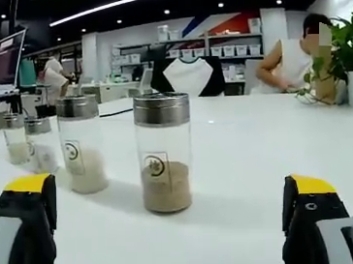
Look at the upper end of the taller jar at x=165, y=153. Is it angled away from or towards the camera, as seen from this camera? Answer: Towards
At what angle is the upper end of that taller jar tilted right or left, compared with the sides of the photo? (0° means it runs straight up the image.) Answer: Left by 3 degrees
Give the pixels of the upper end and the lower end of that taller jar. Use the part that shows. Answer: x=162, y=93 and x=168, y=212
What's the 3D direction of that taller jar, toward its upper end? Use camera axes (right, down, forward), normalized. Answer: [-0.04, -0.97, -0.25]
